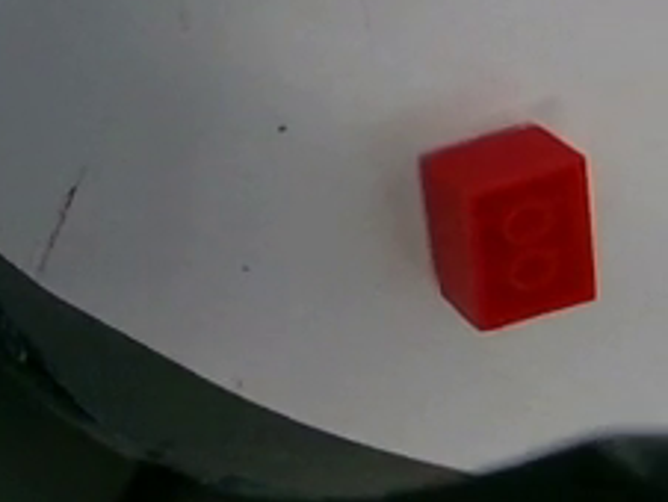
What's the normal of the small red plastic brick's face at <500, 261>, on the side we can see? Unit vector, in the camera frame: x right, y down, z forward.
[0.39, 0.50, -0.77]
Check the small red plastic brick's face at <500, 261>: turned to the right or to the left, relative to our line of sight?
To the right.
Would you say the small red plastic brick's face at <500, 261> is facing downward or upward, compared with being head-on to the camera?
Downward.
